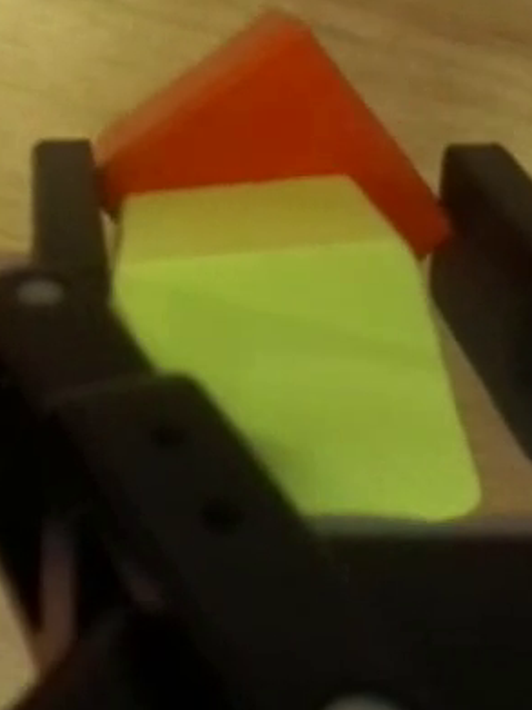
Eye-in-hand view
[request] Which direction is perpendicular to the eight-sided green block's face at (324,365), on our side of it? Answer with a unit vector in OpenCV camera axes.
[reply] x=0.18, y=0.07, z=-0.98
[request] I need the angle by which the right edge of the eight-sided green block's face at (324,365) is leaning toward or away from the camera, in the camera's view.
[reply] 13° away
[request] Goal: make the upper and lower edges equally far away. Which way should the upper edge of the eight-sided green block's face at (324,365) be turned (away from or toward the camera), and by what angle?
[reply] turn it 5° away from the camera
